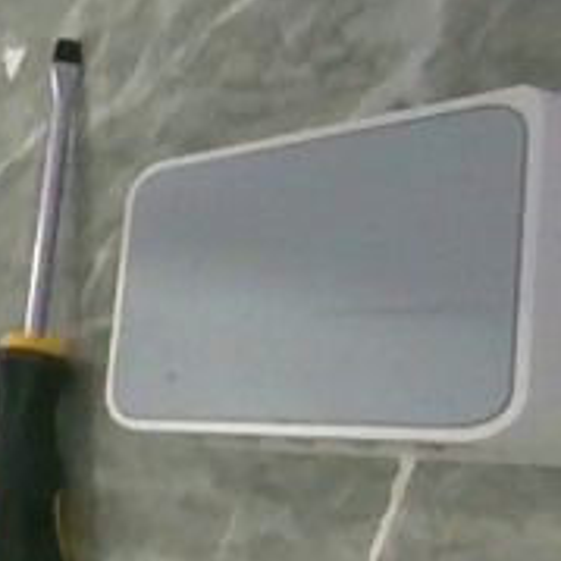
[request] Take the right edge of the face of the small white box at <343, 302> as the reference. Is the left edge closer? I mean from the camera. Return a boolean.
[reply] false
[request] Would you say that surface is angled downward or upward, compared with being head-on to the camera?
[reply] up
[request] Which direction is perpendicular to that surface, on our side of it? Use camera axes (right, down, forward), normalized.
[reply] x=-0.71, y=-0.21, z=-0.68
